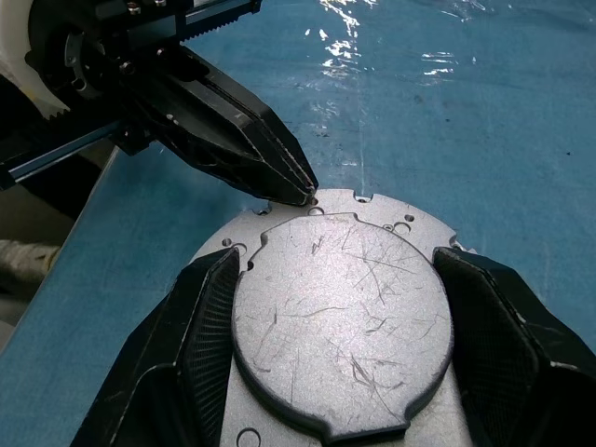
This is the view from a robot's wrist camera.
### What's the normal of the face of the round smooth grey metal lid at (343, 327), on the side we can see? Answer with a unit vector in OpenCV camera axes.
[-0.01, -0.70, -0.71]

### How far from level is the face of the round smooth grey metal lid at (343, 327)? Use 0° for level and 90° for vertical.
8°

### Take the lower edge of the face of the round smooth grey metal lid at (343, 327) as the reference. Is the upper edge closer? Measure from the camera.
No

